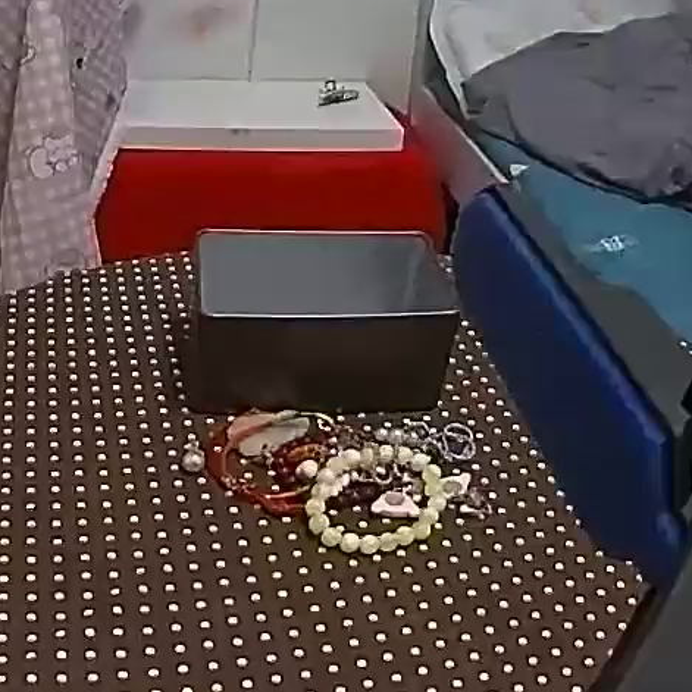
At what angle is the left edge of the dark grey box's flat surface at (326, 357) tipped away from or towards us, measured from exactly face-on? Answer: 11 degrees towards
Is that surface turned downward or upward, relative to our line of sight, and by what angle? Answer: 37 degrees down
